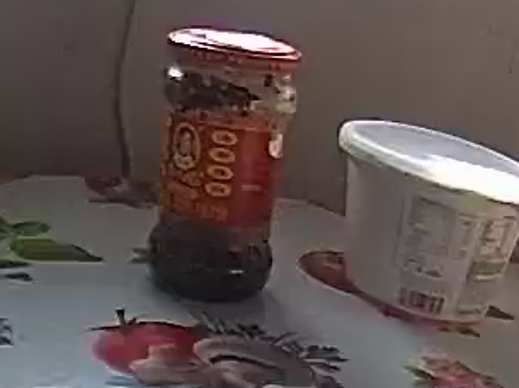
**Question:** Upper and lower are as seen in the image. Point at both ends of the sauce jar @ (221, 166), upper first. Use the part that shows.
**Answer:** (234, 30) and (206, 303)

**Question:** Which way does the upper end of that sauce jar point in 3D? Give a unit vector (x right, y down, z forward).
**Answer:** x=0.14, y=-0.95, z=-0.30

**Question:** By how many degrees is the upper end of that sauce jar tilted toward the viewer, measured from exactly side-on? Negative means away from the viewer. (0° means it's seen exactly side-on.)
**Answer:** 16

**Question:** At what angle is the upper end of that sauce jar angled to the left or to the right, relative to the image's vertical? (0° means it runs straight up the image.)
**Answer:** 6° to the right

